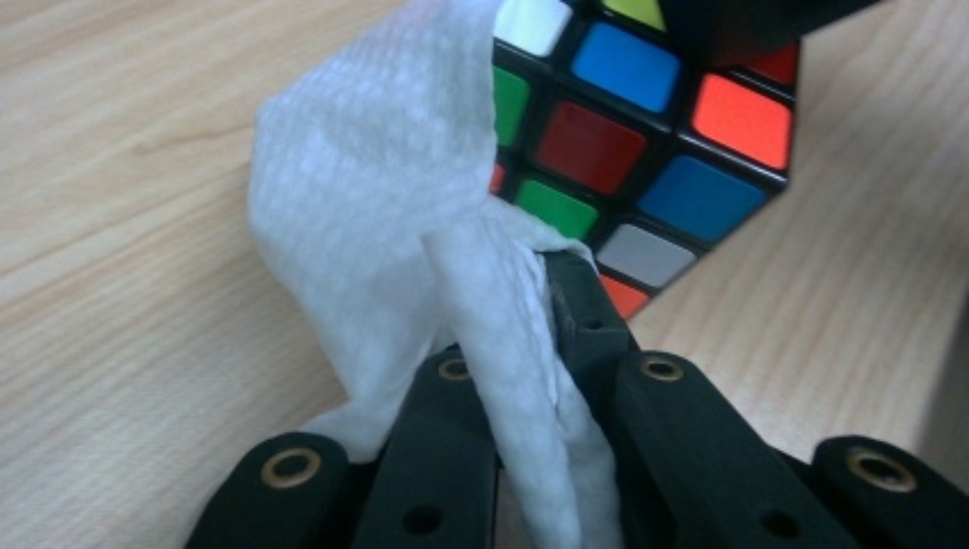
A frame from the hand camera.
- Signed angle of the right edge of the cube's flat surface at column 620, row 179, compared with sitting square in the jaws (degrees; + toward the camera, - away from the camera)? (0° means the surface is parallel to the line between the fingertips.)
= 27
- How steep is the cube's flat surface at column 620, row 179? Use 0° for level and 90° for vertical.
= 89°
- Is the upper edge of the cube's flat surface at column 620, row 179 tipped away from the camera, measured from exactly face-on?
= nope
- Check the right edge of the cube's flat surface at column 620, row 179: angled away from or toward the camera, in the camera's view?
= toward
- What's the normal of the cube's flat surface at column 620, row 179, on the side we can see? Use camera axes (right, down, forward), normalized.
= [-0.45, 0.77, -0.46]
